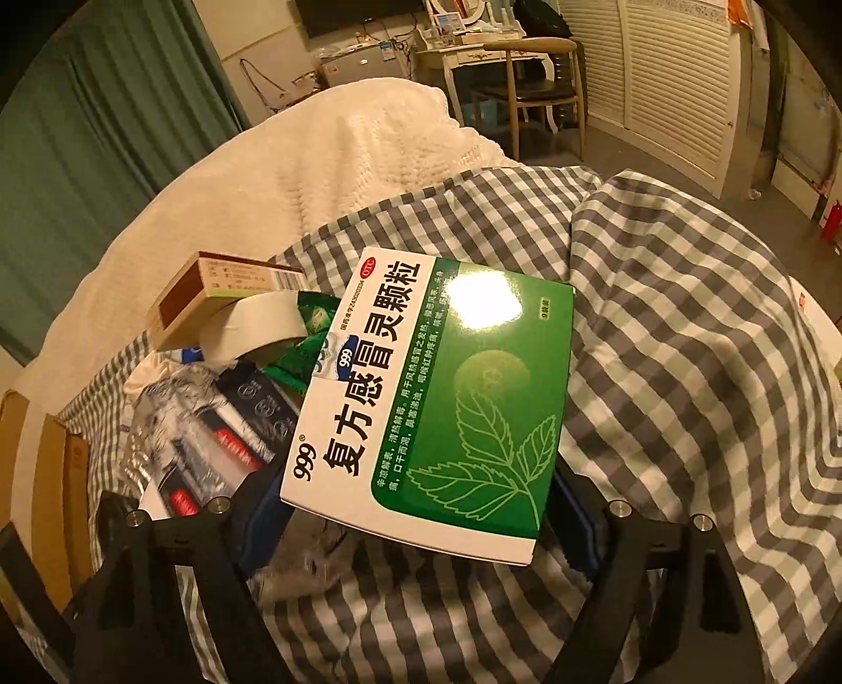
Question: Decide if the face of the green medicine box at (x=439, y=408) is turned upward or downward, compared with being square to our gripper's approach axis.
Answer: up

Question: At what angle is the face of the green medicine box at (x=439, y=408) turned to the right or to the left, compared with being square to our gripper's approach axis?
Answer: 5° left

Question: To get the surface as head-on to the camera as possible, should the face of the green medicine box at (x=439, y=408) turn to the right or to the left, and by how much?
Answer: 0°

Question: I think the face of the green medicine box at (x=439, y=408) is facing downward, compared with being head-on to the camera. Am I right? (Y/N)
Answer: N

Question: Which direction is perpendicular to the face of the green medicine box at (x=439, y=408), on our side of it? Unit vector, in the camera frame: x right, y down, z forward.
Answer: (-0.06, -0.39, -0.92)

